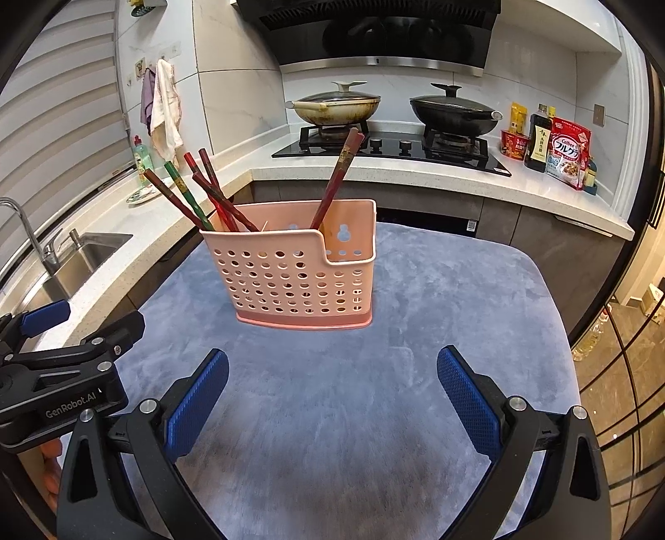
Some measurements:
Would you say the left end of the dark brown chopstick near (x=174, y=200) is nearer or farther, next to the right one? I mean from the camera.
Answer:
Nearer
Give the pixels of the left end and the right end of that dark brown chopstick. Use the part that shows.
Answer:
(x=145, y=170) and (x=205, y=229)
